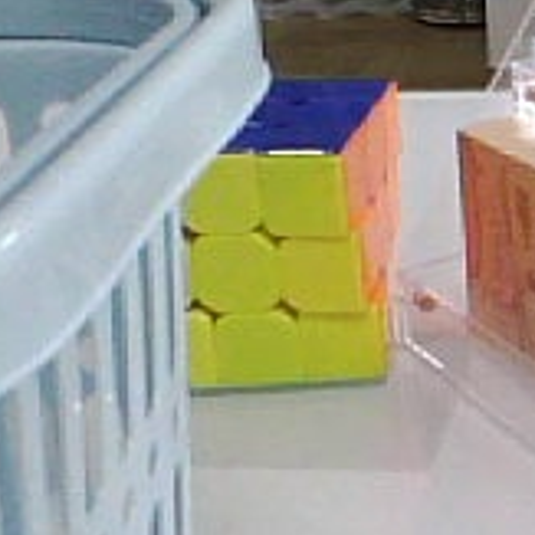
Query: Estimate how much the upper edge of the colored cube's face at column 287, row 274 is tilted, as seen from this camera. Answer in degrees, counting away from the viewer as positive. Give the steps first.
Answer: Normal (right, down, forward): [-0.14, 0.46, -0.88]
Result: -28
